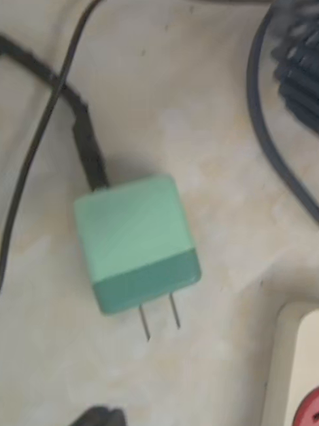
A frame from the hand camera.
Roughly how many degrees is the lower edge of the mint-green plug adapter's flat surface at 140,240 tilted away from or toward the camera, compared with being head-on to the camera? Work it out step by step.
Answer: Normal (right, down, forward): x=0.03, y=-0.09, z=-1.00
Result: 2° toward
